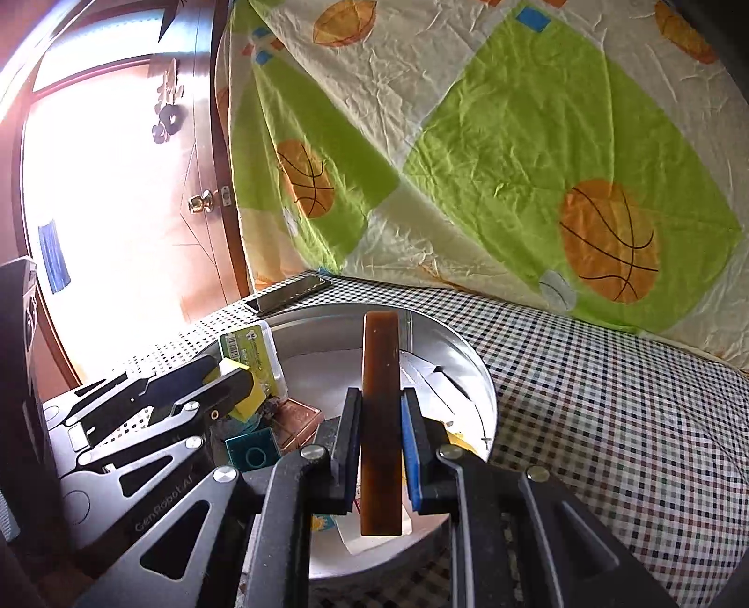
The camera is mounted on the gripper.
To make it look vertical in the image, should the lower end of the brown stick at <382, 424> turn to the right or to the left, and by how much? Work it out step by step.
Ends: lower <382, 535>; upper <381, 311>
Result: 0°
